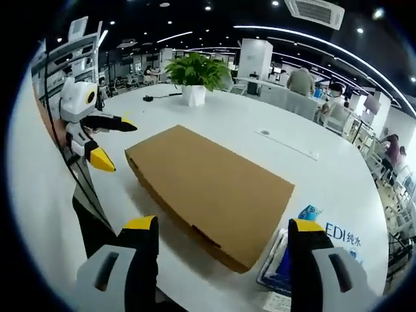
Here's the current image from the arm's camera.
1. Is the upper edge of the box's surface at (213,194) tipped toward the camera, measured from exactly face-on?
nope
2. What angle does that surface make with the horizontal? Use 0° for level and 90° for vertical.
0°
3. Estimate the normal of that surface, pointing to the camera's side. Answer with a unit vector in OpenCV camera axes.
[0.05, -0.79, -0.62]
